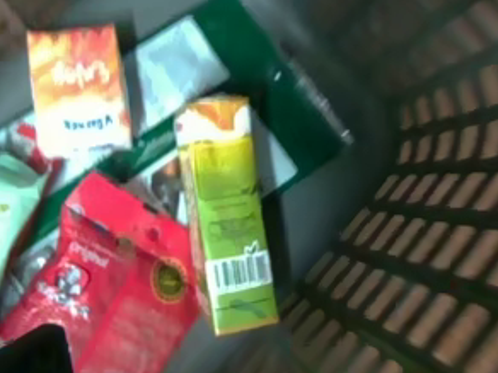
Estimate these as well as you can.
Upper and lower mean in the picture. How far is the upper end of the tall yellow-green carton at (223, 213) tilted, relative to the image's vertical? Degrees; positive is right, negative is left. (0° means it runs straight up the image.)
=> -9
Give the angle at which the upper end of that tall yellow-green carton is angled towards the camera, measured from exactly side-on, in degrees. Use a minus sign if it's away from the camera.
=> 4
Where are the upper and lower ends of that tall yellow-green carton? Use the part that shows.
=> (205, 98) and (241, 331)
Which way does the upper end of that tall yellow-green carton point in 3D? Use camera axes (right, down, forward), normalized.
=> x=-0.15, y=-0.99, z=-0.02
